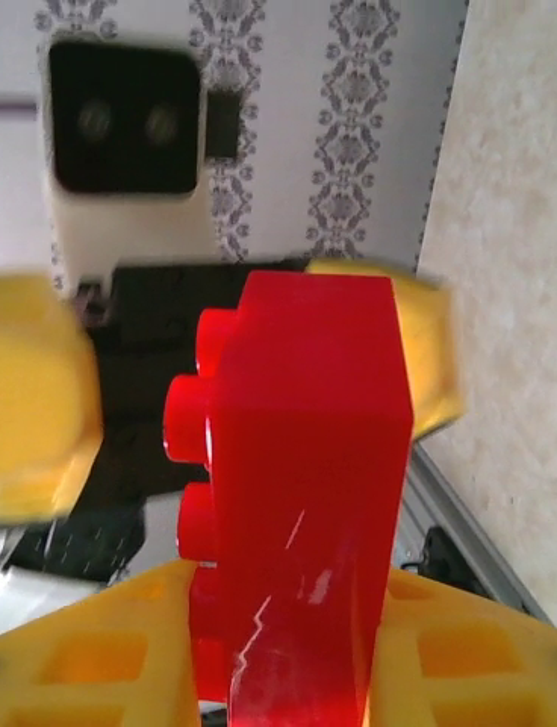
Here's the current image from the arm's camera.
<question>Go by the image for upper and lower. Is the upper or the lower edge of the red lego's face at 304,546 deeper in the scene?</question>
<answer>the lower edge</answer>
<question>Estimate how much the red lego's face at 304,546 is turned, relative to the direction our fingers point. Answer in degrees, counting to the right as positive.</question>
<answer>-6</answer>
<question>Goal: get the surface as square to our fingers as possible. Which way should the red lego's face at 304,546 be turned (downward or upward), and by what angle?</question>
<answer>turn it upward by 3 degrees</answer>
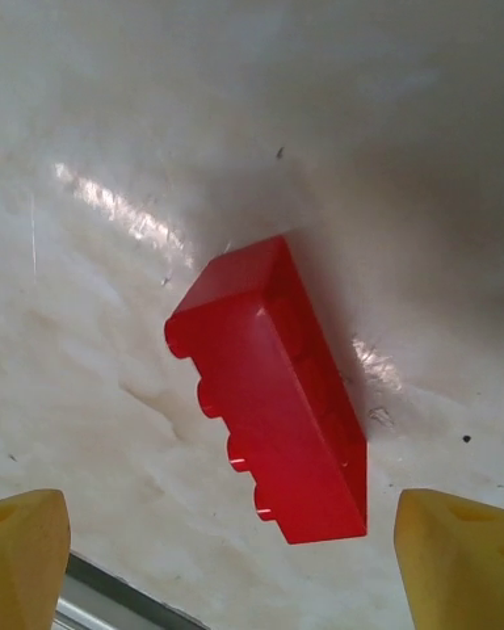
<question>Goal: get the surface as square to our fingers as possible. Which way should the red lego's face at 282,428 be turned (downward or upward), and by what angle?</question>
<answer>turn it upward by 2 degrees</answer>
